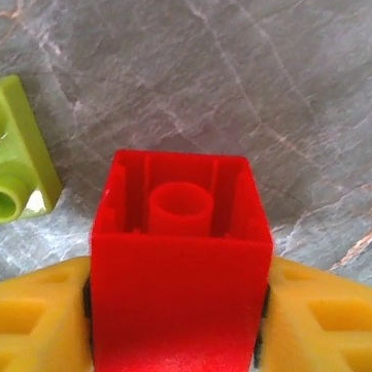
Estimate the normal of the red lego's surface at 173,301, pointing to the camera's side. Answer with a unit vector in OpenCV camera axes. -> [0.05, 0.48, -0.88]
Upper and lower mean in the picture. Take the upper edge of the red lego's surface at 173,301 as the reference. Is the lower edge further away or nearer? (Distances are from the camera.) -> further away
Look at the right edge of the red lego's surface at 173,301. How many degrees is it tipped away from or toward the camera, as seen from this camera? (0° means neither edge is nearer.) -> 2 deg away from the camera
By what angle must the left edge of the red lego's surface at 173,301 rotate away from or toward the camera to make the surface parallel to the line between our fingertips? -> turn it 2 deg away from the camera
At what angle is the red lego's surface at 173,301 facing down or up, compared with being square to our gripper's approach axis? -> 6 deg up
